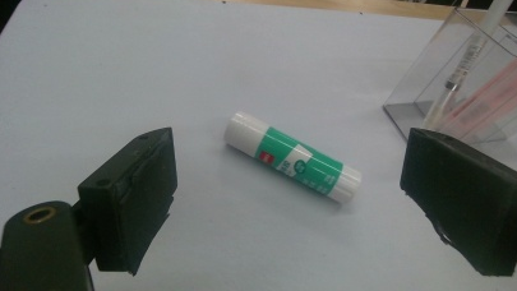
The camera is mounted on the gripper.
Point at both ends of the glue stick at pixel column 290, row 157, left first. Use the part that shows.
column 229, row 123 and column 355, row 192
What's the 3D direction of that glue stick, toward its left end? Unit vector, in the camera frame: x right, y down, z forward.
x=-0.87, y=-0.48, z=0.13
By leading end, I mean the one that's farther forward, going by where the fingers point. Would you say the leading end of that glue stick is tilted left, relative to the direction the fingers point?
yes
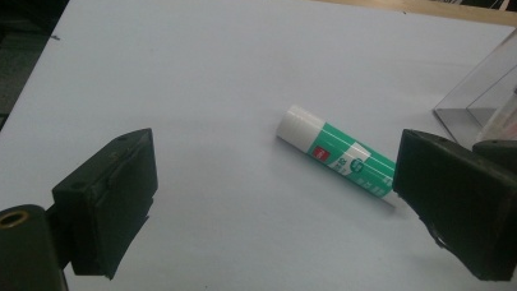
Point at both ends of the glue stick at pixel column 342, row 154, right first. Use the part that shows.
column 410, row 197 and column 283, row 117
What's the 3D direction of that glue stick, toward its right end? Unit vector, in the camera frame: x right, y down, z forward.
x=0.82, y=0.55, z=-0.15
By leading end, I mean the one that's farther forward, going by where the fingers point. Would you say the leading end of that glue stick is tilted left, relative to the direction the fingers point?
yes
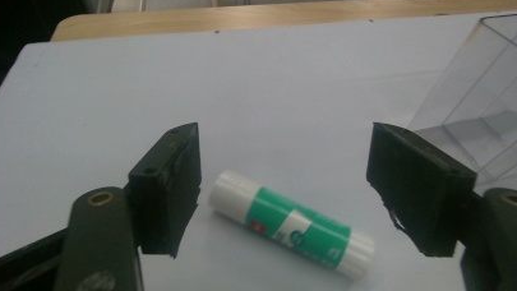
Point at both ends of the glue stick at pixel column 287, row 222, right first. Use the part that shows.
column 370, row 262 and column 213, row 186
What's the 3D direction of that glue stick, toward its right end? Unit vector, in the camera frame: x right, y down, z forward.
x=0.90, y=0.38, z=-0.23
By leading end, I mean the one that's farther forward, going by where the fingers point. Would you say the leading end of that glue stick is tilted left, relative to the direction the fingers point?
yes
